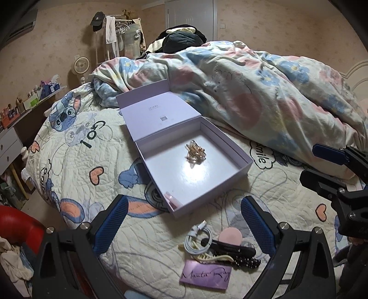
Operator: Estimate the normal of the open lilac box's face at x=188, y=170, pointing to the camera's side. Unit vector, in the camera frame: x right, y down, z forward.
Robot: [-0.03, -0.67, -0.74]
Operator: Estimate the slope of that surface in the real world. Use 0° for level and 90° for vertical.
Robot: 2 deg
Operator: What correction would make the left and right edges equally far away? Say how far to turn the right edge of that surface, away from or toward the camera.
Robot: 0 deg
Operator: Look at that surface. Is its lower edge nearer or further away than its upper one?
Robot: Nearer
